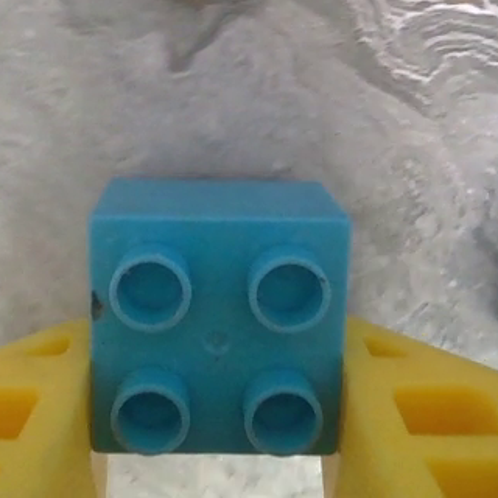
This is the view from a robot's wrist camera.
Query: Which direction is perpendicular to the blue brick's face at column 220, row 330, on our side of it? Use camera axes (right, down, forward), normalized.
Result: [0.09, 0.31, -0.95]
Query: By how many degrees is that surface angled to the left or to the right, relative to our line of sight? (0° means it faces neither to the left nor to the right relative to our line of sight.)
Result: 3 degrees right
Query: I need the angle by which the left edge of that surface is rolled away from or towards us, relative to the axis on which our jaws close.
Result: 2 degrees towards
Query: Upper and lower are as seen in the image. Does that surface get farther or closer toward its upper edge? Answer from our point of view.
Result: Closer
